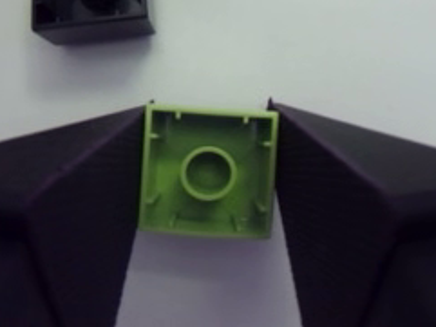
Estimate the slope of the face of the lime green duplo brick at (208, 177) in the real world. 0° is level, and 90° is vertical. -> 3 degrees.
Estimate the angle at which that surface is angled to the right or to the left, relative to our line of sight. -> 0 degrees.
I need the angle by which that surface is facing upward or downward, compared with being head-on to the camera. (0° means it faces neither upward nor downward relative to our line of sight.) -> 9 degrees down.
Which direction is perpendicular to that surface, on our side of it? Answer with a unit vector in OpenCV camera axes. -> (0.02, 0.13, -0.99)
